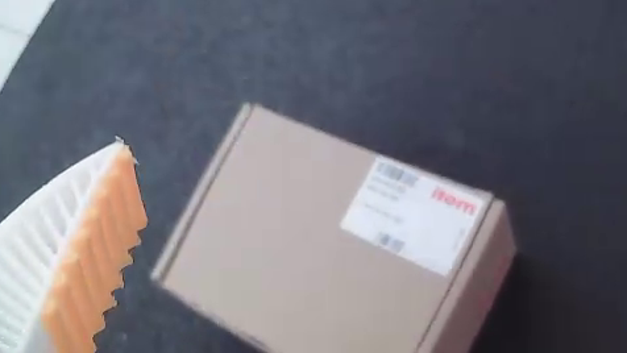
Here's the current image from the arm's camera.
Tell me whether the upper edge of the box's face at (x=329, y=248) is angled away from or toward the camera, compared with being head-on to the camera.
Away

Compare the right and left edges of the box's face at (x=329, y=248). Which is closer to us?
Right

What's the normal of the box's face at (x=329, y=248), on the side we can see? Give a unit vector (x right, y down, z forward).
[-0.34, -0.37, -0.86]

